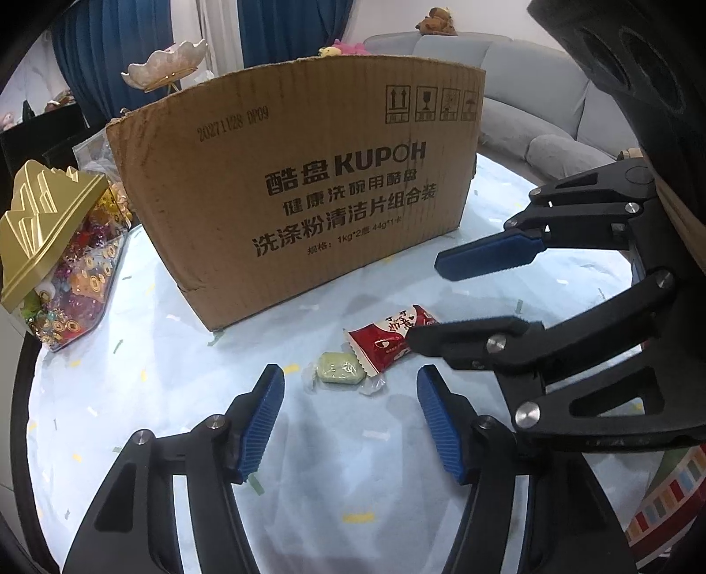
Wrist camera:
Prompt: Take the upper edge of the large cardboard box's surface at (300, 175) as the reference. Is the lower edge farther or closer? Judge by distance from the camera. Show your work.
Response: Normal (right, down, forward): [0.49, 0.64, -0.60]
Result: farther

